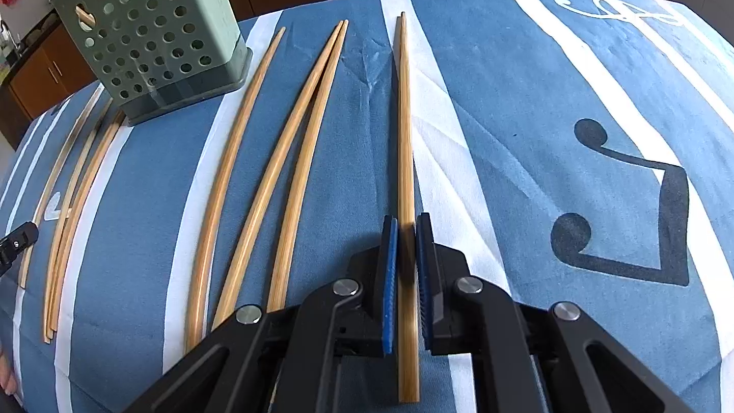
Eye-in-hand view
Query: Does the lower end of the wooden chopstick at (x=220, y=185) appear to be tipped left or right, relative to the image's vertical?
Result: Left.
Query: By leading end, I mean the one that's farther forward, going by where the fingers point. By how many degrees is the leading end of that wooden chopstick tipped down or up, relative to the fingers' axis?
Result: Up by 35 deg.
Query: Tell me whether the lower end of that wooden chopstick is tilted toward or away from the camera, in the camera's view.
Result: Toward the camera.
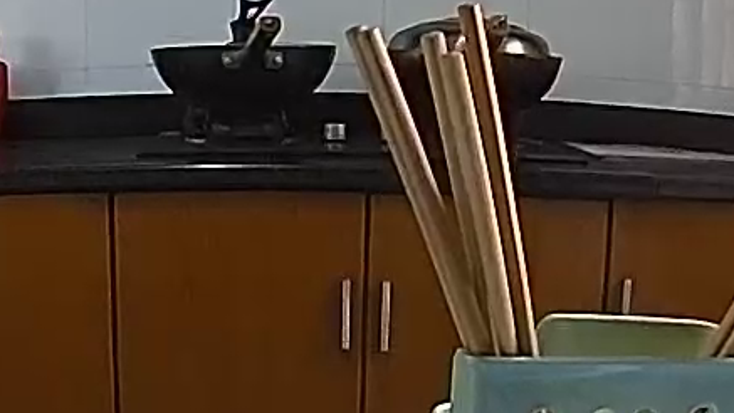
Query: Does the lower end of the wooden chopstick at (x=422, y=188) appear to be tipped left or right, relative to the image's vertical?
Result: Right.
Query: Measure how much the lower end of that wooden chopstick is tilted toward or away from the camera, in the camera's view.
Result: Away from the camera by 15 deg.
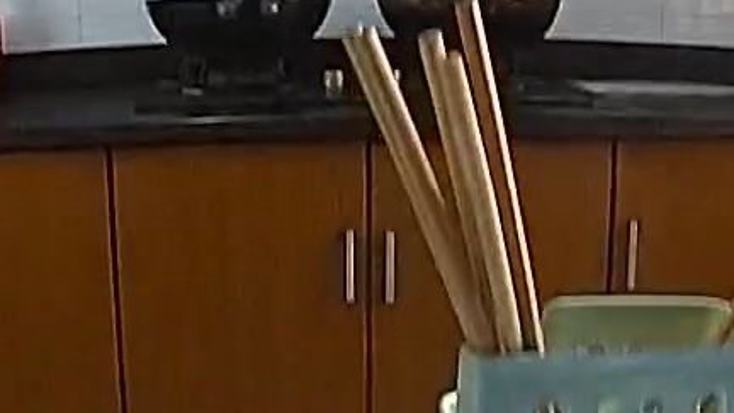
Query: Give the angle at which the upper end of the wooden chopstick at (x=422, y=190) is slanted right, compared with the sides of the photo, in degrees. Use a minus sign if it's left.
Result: -22
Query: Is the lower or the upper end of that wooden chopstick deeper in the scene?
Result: The lower end.
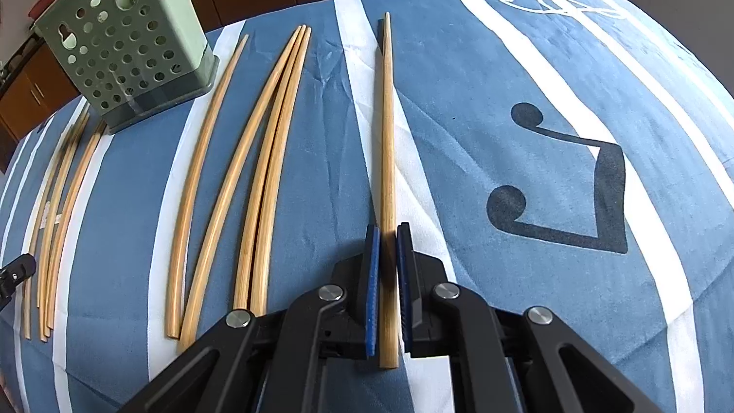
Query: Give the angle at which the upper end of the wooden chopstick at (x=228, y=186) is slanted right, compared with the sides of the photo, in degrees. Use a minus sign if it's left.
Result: 19
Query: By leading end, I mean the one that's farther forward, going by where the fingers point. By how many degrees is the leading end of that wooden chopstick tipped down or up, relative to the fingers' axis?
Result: Up by 38 deg.
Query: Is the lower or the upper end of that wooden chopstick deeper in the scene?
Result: The upper end.
